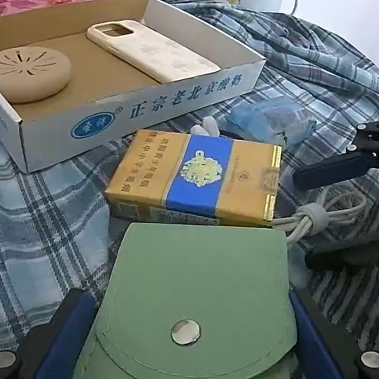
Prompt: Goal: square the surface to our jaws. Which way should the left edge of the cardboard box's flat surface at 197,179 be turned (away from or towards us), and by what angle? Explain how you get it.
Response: Normal (right, down, forward): (-0.06, -0.60, -0.80)
Line between the fingertips: (1.00, 0.01, 0.02)
Result: turn it towards us by 5°

